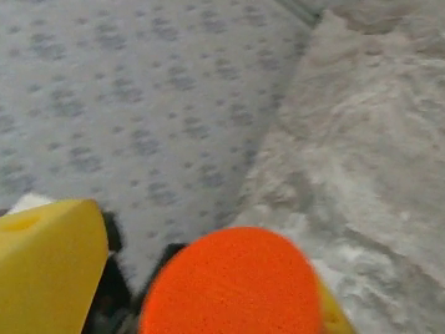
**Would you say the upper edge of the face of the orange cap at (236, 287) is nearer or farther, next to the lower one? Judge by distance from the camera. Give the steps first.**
Normal (right, down, forward): (-0.20, -0.38, -0.90)
Result: Farther

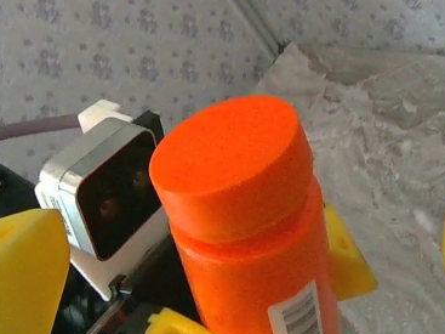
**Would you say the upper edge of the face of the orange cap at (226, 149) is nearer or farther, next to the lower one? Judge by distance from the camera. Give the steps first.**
Normal (right, down, forward): (-0.33, -0.75, -0.58)
Result: Farther

